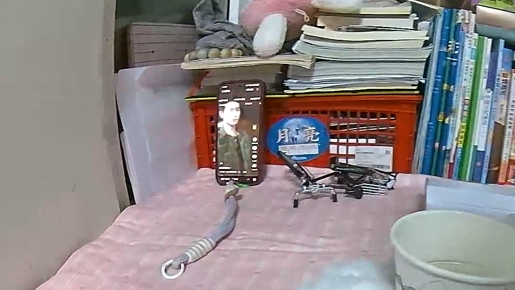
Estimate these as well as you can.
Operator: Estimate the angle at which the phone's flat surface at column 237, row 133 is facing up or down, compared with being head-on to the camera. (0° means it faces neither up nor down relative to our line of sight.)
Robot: 2 degrees down
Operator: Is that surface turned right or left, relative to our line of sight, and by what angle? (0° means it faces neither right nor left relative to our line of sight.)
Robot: 25 degrees left
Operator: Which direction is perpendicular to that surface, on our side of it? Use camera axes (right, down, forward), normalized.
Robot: [-0.37, 0.06, -0.93]
